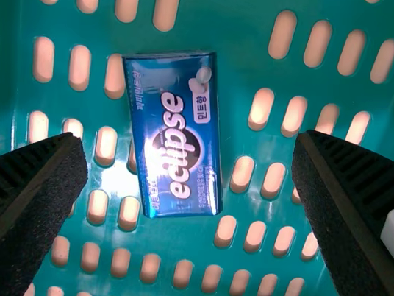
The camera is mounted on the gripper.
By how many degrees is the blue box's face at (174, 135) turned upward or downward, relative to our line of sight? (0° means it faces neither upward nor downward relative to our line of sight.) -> down by 20°
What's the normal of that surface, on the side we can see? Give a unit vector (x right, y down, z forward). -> x=-0.02, y=0.39, z=-0.92
